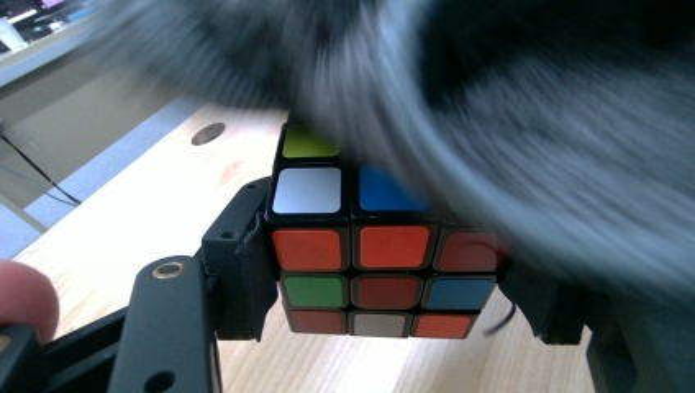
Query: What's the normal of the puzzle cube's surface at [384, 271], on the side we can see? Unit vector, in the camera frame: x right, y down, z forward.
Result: x=-0.02, y=0.63, z=-0.78
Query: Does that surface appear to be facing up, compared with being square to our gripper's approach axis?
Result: no
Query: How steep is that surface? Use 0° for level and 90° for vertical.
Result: 86 deg
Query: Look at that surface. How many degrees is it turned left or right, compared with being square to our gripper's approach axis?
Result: 1 deg left
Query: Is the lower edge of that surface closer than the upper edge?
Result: no
